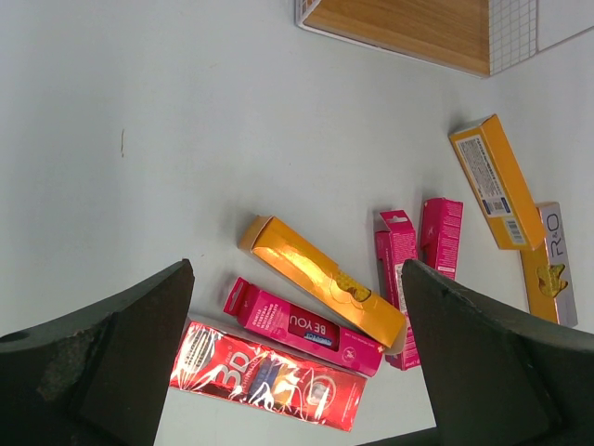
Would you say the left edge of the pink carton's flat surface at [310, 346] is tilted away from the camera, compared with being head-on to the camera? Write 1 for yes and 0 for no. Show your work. Normal (right, down, forward): x=0.41, y=-0.06, z=-0.91
Result: 0
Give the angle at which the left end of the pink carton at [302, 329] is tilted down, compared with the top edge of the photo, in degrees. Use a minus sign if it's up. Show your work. Ends: left [228, 297]; right [380, 363]
Result: -23
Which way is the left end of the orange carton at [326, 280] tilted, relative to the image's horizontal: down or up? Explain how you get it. Ends: left [251, 224]; right [407, 341]
Result: Up
